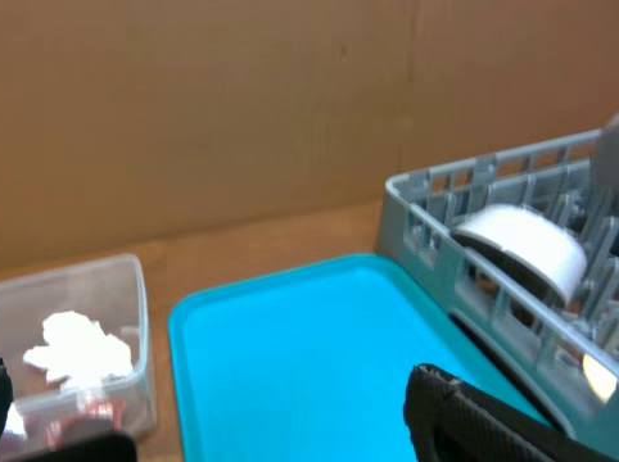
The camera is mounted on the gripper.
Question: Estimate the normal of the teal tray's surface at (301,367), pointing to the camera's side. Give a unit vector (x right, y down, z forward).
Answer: [-0.03, -0.83, -0.56]

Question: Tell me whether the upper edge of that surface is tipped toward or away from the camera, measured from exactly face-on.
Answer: away

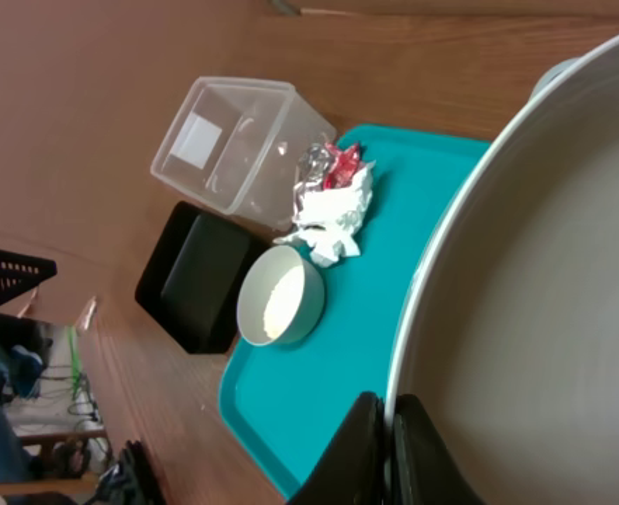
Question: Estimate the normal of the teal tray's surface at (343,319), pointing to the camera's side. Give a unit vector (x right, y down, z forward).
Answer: [-0.71, -0.32, -0.62]

